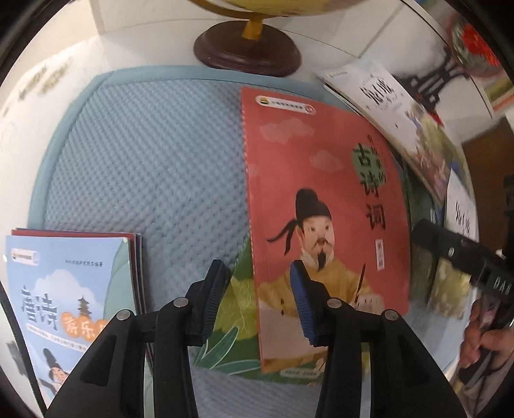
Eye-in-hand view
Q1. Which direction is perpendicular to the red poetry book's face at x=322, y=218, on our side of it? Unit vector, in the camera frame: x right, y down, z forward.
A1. x=0.22, y=-0.21, z=-0.95

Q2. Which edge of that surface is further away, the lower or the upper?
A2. upper

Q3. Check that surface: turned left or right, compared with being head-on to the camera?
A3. right

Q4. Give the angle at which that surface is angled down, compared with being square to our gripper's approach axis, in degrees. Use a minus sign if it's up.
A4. -26

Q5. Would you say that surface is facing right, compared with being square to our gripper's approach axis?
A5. yep

